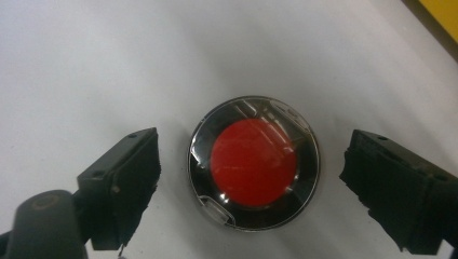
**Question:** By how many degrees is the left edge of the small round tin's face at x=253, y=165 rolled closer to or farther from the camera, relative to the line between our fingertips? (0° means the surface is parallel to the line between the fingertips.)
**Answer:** closer to the camera by 2 degrees

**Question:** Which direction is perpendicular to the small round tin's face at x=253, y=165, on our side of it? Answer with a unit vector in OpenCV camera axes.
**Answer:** x=0.05, y=-0.08, z=-1.00

